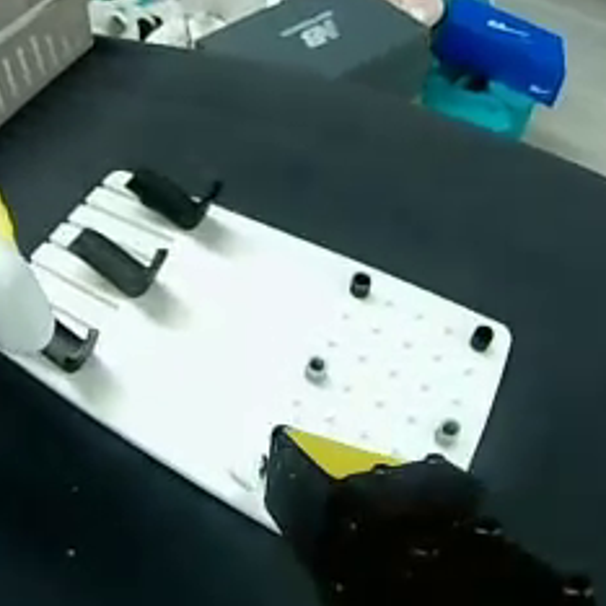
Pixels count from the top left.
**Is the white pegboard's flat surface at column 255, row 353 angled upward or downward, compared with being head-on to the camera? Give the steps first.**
Normal (right, down, forward): [0.05, -0.55, -0.83]
Result: Up.

